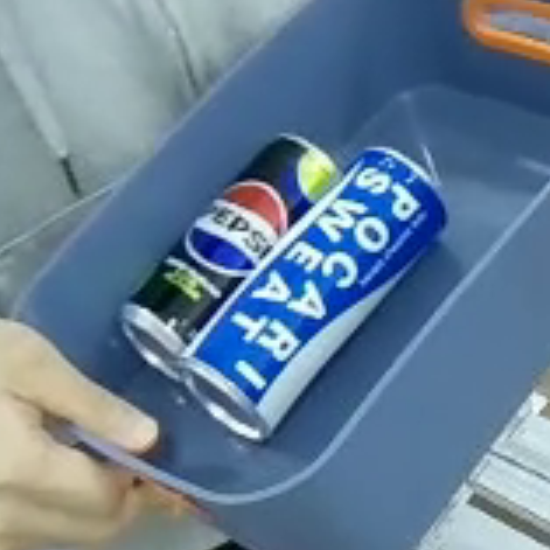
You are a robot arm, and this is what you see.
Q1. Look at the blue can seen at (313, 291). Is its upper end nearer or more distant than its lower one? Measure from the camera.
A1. More distant.

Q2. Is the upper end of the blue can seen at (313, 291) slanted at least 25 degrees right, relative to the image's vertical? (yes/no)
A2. Yes.

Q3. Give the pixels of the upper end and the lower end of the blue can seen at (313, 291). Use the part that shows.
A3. (419, 168) and (213, 417)

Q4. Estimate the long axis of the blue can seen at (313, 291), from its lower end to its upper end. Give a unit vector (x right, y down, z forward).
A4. [0.61, -0.71, 0.34]

